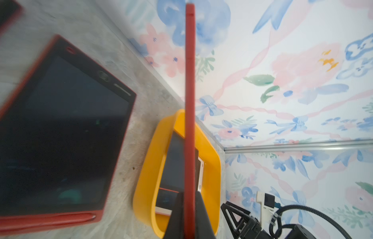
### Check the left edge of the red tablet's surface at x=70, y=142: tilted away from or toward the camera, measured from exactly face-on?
Toward.

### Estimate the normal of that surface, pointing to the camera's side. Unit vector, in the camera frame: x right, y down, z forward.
x=0.86, y=-0.15, z=-0.49

